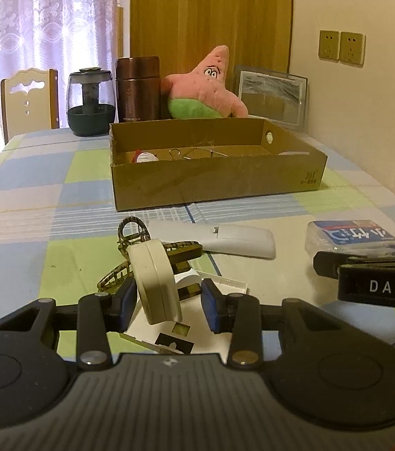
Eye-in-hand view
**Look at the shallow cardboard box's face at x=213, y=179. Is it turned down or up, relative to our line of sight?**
down

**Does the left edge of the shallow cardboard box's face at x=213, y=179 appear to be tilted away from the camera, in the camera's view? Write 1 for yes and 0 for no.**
0

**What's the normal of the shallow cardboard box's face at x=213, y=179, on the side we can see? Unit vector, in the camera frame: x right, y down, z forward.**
[0.30, 0.60, -0.74]

